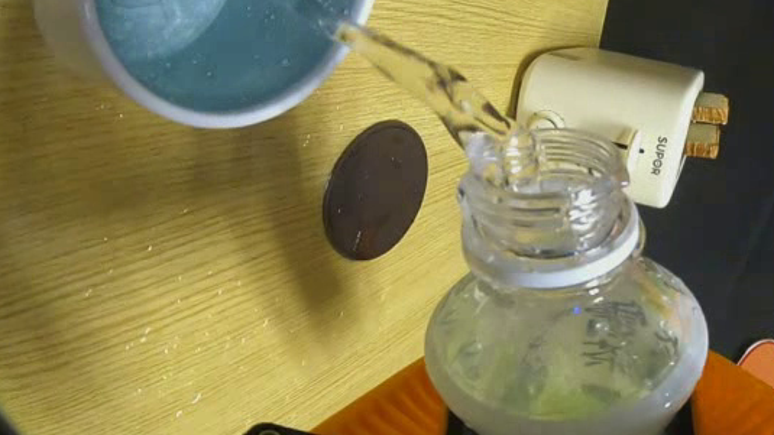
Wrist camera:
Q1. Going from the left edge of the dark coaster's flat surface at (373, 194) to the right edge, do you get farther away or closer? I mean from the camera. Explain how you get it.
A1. Normal (right, down, forward): [0.80, 0.31, -0.52]
Result: Farther away

